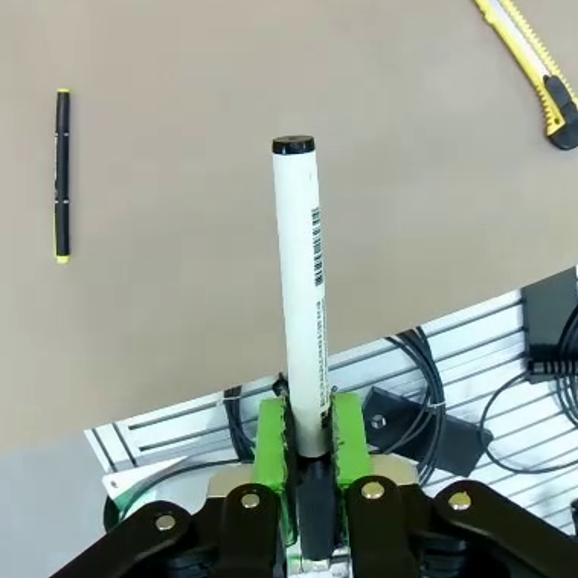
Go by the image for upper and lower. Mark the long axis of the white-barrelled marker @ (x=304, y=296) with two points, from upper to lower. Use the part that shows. (x=292, y=136) and (x=315, y=457)
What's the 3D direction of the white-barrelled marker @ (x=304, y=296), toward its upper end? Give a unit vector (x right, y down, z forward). x=-0.08, y=-0.92, z=-0.39
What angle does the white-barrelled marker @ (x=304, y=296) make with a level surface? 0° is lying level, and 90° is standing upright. 9 degrees
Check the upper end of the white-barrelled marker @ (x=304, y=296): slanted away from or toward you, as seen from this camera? toward me
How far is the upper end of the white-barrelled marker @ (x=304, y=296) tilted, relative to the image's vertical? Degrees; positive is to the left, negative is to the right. 4
